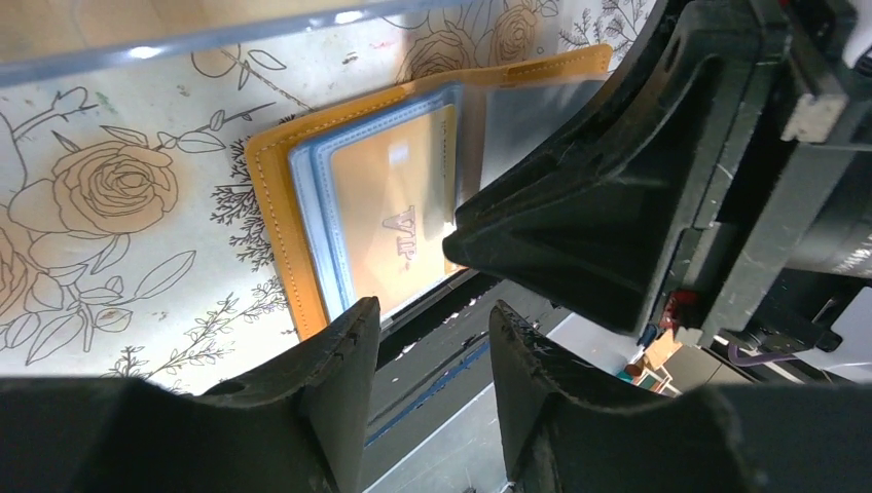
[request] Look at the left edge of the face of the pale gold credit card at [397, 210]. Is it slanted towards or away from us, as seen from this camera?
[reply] towards us
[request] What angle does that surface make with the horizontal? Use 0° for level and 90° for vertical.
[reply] 1°
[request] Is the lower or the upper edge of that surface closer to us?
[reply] the upper edge
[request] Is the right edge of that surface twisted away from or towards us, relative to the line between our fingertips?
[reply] away from us
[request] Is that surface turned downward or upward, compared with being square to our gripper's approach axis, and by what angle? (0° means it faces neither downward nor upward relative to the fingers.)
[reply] upward by 9°
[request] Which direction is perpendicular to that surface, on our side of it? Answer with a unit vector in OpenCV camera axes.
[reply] [0.65, 0.49, -0.57]
